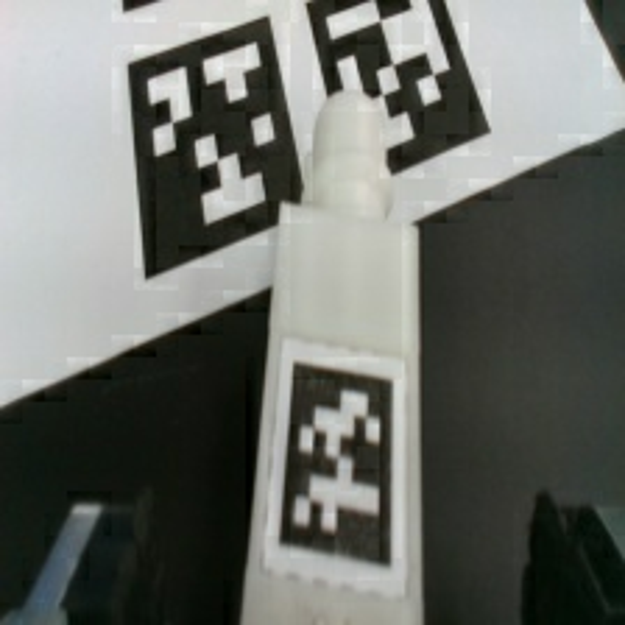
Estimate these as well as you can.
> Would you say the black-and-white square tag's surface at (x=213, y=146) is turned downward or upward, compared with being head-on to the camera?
Upward
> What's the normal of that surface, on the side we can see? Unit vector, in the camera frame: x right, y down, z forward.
[0.01, -0.47, -0.88]
